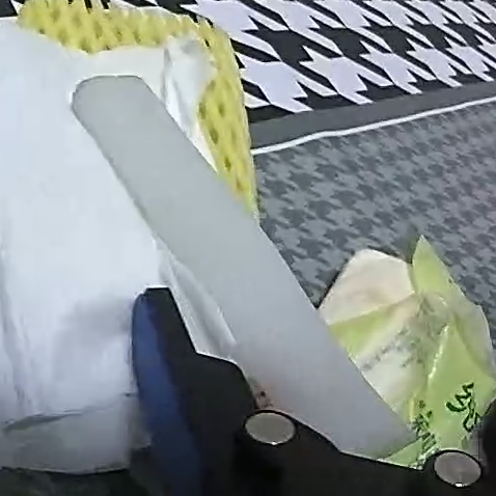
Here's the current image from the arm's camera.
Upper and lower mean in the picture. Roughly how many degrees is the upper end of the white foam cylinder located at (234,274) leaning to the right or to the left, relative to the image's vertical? 36 degrees to the left
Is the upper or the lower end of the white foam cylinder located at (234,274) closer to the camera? the lower end
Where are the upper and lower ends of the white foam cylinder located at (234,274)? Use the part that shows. (89,78) and (370,471)
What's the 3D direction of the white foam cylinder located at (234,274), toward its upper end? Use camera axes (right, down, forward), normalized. [-0.59, -0.78, 0.23]
